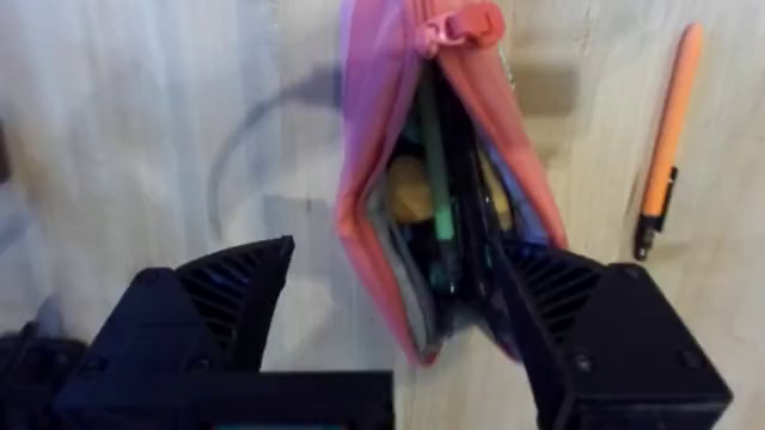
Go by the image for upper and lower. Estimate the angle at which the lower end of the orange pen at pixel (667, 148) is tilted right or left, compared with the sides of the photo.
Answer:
12° left
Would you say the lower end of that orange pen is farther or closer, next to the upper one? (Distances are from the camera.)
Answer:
farther
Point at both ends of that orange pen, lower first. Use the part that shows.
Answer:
(642, 260) and (694, 24)
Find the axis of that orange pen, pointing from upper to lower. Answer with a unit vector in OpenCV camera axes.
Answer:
x=-0.01, y=0.94, z=0.33
